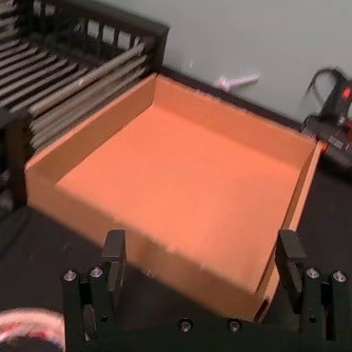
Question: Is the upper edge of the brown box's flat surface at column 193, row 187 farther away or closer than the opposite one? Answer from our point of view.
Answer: farther away

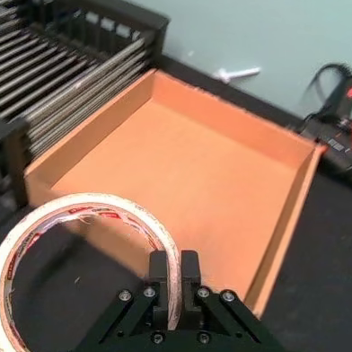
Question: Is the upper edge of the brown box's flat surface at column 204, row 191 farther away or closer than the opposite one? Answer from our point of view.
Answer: farther away

